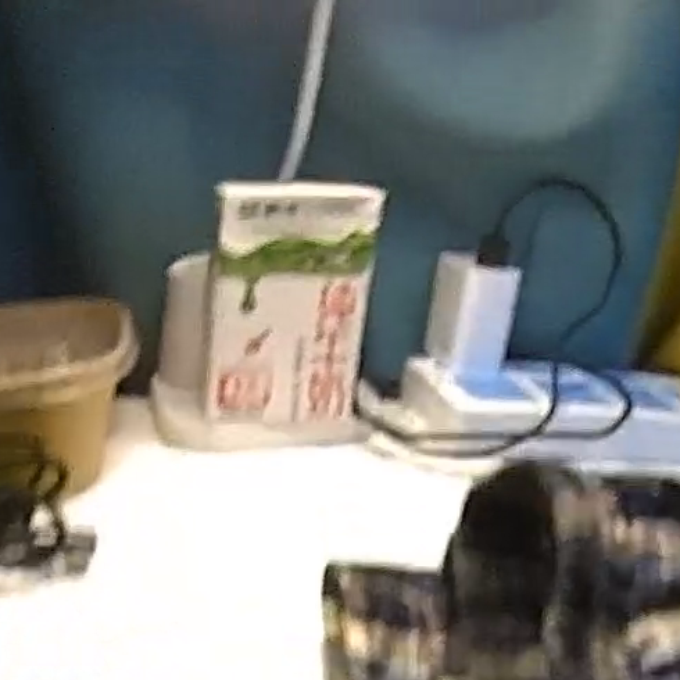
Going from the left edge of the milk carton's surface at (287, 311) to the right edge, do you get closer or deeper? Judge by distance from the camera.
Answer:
Deeper
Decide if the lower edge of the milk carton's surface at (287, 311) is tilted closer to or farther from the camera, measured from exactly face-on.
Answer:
Farther
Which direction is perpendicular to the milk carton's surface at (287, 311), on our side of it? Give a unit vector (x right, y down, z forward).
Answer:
[0.20, 0.26, -0.95]
